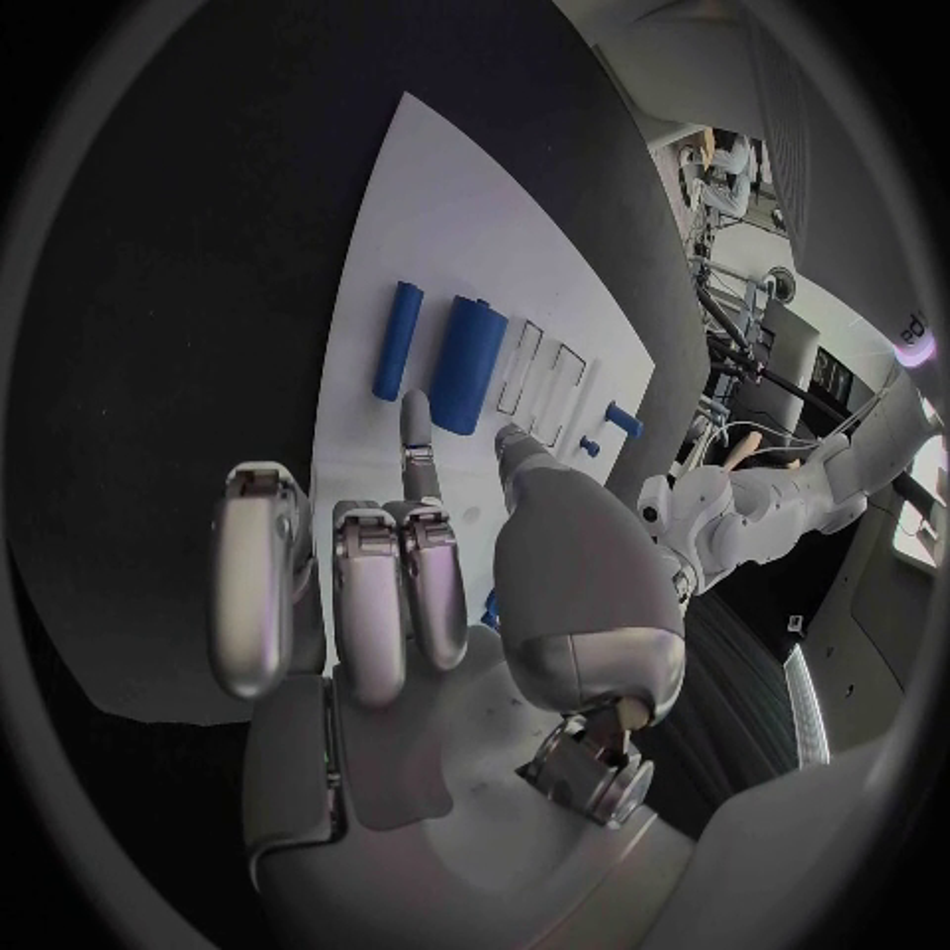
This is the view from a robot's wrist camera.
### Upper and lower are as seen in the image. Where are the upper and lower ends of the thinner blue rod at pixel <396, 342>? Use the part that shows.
<411, 284> and <382, 400>

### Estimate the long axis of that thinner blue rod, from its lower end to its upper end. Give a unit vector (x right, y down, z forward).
(0.36, -0.86, -0.36)

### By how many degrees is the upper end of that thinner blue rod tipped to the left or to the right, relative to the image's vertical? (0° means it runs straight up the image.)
Right by 14°

